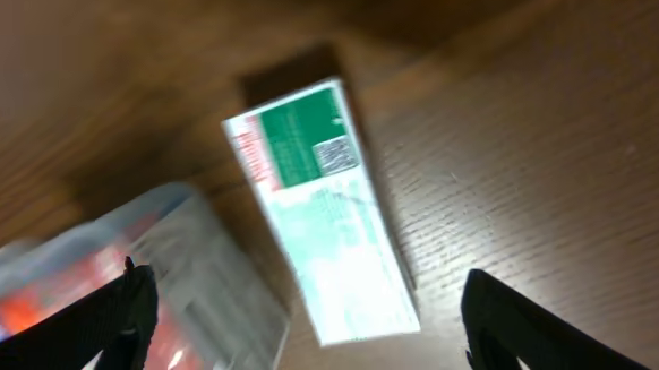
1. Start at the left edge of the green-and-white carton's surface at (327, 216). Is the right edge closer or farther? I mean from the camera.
closer
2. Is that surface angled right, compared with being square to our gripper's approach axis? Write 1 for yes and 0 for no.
0
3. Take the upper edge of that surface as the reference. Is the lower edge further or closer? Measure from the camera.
further
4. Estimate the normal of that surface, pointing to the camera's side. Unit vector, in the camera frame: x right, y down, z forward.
x=-0.20, y=0.38, z=-0.90
